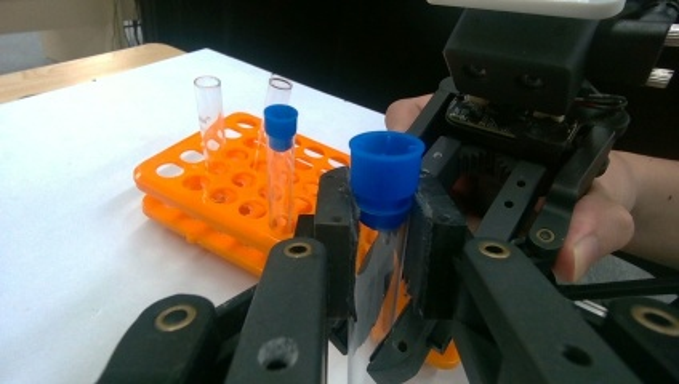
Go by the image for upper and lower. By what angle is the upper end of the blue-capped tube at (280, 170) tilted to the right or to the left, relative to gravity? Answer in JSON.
{"direction": "left", "degrees": 6}
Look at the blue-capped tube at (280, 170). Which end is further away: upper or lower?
lower
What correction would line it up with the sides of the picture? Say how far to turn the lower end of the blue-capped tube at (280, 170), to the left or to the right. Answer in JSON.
{"turn": "left", "degrees": 1}
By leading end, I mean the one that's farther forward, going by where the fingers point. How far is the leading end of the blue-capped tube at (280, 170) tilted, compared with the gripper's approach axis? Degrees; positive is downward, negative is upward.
64
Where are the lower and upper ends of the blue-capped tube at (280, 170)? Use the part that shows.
(281, 234) and (279, 105)
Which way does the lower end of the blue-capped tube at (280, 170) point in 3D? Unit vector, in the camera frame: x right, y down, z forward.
x=-0.10, y=0.72, z=0.69
